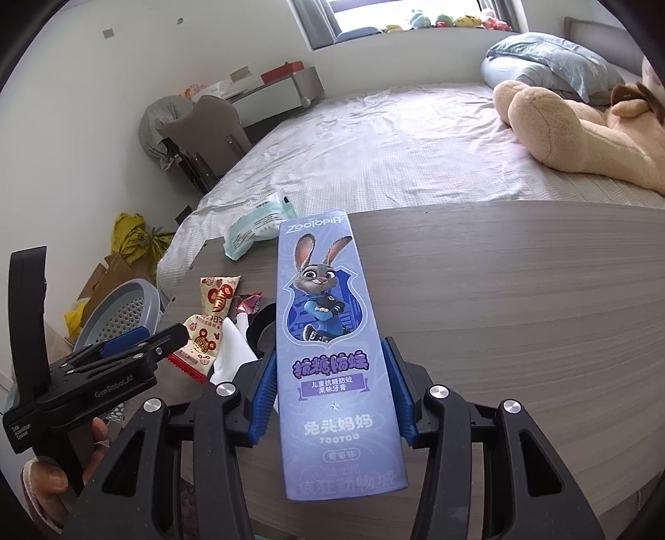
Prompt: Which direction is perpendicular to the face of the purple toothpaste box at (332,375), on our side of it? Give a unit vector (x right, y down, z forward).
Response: [-0.17, -0.65, -0.74]

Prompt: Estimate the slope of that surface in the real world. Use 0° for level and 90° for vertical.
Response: 9°

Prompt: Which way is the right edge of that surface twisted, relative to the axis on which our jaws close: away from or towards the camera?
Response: towards the camera

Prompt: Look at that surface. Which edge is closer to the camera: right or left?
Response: the right edge

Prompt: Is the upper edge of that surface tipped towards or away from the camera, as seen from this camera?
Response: away from the camera

